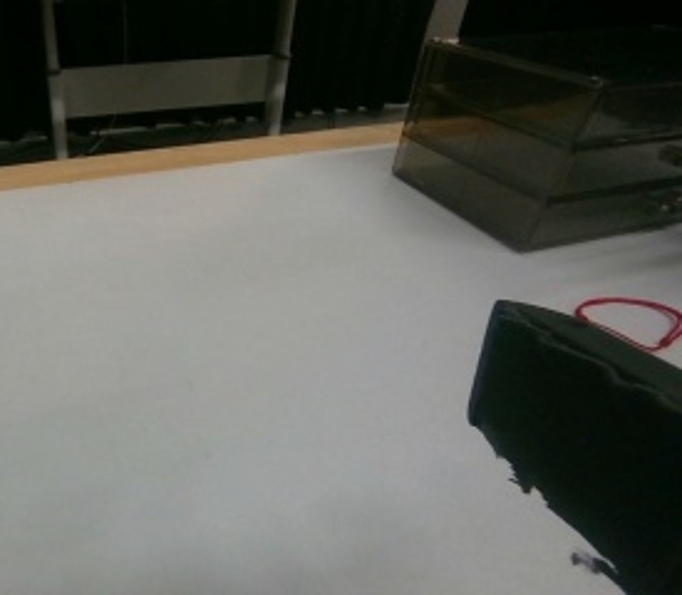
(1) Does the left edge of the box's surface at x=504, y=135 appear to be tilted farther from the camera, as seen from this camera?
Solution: yes
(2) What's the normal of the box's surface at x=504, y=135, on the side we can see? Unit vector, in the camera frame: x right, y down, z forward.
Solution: x=-0.81, y=0.17, z=-0.57
